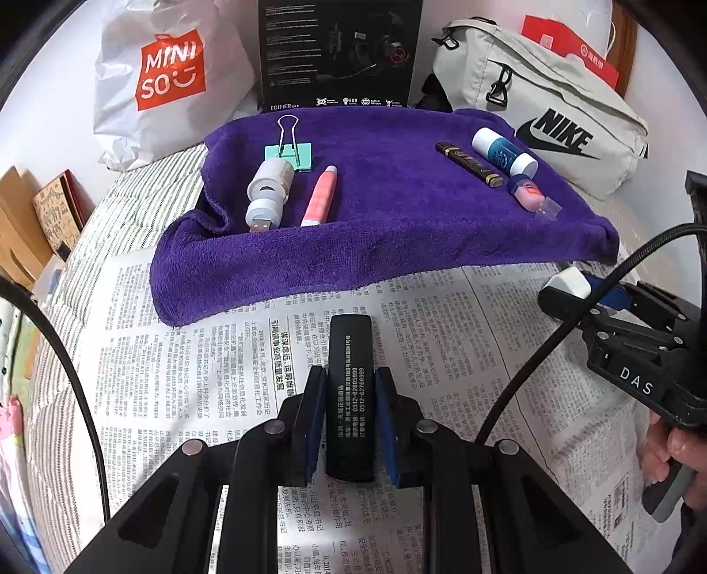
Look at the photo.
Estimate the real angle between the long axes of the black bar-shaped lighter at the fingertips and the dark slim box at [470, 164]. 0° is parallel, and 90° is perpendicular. 34°
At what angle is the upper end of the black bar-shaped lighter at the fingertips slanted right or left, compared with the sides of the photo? right by 1°
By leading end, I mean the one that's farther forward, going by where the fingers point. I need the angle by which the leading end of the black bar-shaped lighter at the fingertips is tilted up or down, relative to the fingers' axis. up by 46°
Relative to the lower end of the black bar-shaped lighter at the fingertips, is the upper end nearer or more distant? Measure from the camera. more distant
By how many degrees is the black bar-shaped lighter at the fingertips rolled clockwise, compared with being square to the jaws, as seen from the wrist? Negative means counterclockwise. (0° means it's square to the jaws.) 2
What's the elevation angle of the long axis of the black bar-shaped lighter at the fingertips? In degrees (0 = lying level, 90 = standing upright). 3°
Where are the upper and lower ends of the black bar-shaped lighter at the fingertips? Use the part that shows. [352, 314] and [348, 482]
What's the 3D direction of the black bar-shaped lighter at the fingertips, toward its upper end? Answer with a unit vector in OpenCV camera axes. (0.01, -0.84, 0.55)
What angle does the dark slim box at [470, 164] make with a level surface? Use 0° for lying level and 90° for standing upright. 1°
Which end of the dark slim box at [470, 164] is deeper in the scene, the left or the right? left
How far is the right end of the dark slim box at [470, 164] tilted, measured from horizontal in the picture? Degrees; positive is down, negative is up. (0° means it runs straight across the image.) 34
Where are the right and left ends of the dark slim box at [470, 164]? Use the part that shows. [502, 187] and [436, 143]
